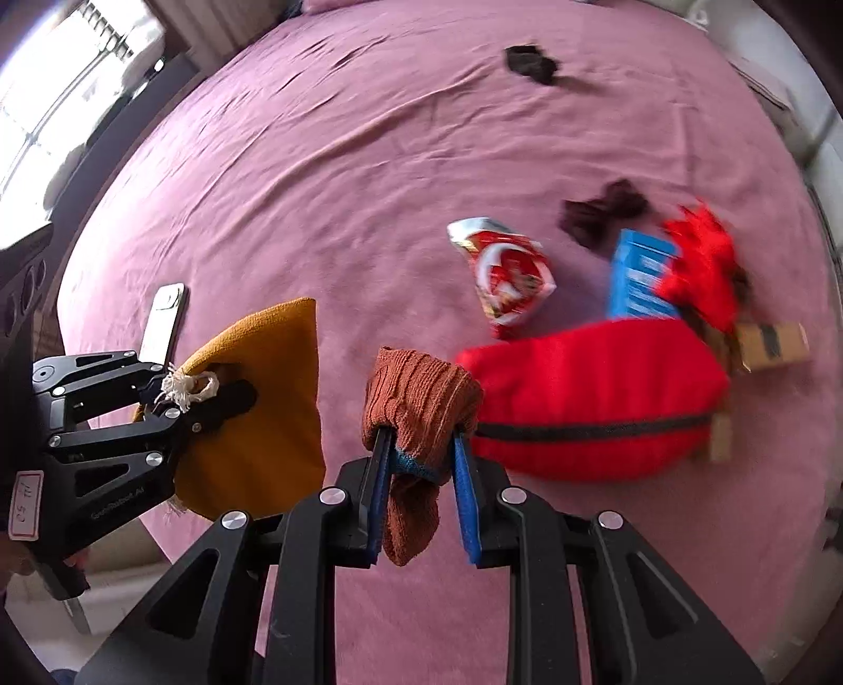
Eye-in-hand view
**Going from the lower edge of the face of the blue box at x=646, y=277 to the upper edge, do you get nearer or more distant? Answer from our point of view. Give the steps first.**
Normal (right, down, forward): x=-0.29, y=-0.35, z=-0.89
Result: More distant

